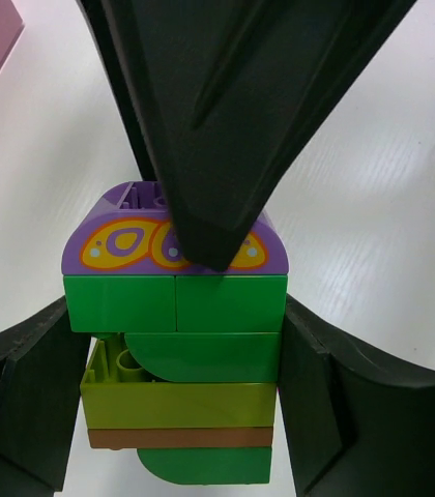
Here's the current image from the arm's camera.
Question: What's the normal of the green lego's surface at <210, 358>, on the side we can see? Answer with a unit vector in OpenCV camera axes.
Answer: (0.05, 0.37, -0.93)

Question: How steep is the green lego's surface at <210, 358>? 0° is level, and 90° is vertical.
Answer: 27°

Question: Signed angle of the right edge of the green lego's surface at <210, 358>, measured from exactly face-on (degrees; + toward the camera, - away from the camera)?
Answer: -2

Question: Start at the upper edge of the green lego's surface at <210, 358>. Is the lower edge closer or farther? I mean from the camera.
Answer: farther

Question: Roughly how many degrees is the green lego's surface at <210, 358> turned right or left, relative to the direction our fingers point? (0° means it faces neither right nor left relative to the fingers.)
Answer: 0°

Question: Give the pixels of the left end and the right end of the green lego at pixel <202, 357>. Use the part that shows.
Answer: <124, 355> and <281, 360>

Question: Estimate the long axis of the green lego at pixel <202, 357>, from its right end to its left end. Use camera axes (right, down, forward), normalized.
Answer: (-1.00, -0.04, -0.07)

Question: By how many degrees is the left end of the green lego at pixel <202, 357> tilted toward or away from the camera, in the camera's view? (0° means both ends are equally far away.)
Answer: toward by 2°

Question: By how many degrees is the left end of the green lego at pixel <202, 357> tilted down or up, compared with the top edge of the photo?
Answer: up by 2°

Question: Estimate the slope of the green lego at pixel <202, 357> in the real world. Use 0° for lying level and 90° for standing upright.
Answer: 1°

